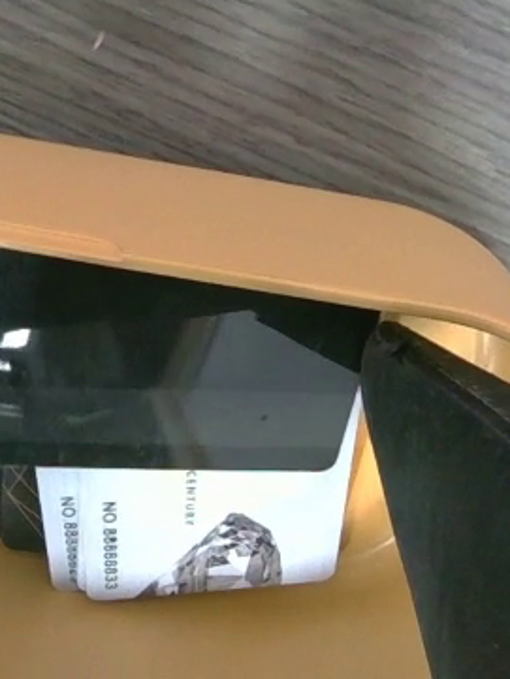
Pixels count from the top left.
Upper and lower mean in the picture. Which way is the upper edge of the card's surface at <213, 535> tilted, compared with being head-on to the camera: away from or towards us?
Towards.
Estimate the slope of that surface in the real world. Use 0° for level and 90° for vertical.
8 degrees.
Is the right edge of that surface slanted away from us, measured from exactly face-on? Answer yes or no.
Yes.
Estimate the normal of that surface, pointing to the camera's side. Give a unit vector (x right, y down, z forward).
(0.20, 0.53, -0.82)
